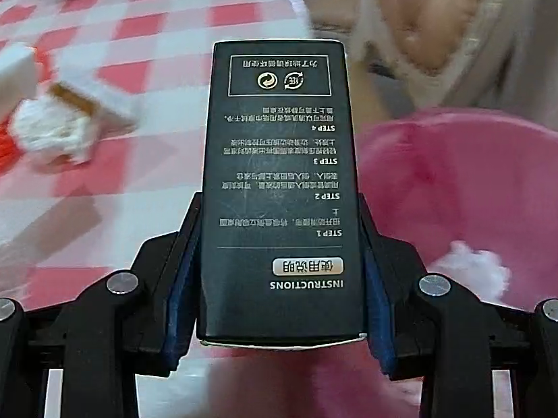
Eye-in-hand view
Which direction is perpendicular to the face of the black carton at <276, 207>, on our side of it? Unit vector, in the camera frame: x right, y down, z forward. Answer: (0.03, -0.27, -0.96)
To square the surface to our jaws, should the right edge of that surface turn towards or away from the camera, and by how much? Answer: turn it 1 deg towards the camera
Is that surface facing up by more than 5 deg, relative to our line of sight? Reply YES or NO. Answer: YES
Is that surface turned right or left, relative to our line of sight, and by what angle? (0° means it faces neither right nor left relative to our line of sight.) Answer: 1 deg right
